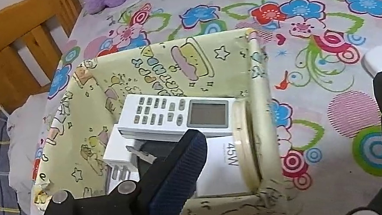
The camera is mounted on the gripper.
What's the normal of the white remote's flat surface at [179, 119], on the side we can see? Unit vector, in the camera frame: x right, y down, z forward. [-0.11, -0.62, -0.78]
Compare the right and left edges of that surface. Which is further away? Left.
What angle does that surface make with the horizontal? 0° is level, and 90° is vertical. 13 deg.
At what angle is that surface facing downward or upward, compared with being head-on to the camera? 36 deg up.
